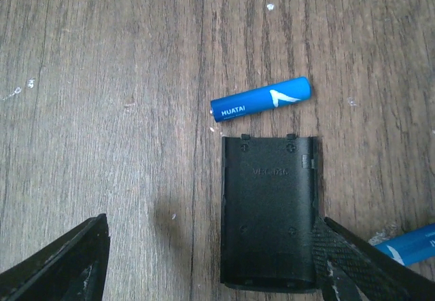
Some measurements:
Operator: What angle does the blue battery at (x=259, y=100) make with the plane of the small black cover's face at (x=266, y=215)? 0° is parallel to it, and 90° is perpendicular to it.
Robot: 3°
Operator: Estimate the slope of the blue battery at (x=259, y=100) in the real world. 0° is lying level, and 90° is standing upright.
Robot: 0°
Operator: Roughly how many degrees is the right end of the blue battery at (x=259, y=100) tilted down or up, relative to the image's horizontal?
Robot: up by 14°
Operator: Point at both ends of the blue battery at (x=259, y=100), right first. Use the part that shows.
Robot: (x=310, y=87) and (x=211, y=112)
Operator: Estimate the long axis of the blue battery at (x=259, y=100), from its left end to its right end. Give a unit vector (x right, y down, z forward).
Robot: [0.97, -0.23, -0.09]
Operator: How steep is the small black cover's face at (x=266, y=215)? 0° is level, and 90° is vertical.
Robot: 3°
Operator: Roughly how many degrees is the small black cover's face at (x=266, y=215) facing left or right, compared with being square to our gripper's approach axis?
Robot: left by 10°
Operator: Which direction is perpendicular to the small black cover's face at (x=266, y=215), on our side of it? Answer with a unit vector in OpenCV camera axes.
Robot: [-0.16, -0.11, -0.98]
